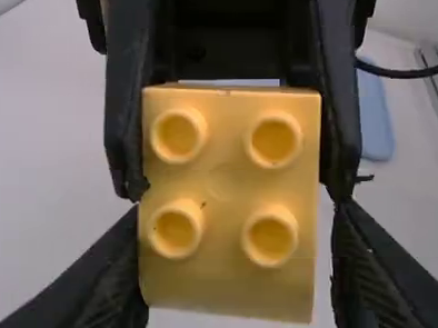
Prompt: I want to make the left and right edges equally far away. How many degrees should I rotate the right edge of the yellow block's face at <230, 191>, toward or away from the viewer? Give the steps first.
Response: Normal (right, down, forward): x=-0.15, y=0.26, z=-0.95
Result: Turn it 8 deg away from the viewer

